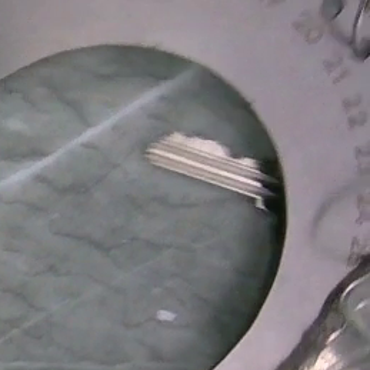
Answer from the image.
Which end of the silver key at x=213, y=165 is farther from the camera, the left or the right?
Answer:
The right end
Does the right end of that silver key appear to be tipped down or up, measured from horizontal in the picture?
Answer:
Down
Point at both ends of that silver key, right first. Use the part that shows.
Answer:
x=279, y=191 and x=152, y=141
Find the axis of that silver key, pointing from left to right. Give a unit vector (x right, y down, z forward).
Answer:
x=0.80, y=0.41, z=0.44
